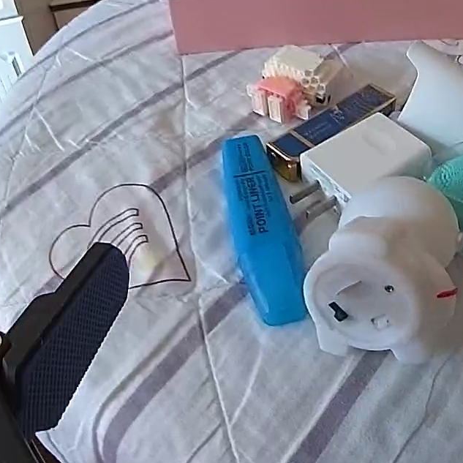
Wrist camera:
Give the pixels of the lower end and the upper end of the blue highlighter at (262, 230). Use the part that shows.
(284, 326) and (242, 133)
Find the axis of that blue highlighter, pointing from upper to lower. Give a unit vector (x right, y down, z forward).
[0.11, 0.78, -0.62]
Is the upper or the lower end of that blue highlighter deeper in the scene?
upper
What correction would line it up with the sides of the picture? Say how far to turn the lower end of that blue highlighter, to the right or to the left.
turn it left by 12°
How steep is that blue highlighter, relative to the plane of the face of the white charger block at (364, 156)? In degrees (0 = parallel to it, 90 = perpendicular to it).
1°
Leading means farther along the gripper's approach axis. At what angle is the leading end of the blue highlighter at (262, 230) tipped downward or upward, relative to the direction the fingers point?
up by 23°
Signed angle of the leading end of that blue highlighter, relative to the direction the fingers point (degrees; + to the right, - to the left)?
-14
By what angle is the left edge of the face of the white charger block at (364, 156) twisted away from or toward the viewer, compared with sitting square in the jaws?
away by 4°
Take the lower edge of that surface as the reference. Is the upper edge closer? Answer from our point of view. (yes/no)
no
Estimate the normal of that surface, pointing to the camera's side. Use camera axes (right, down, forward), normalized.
[-0.17, -0.59, -0.79]
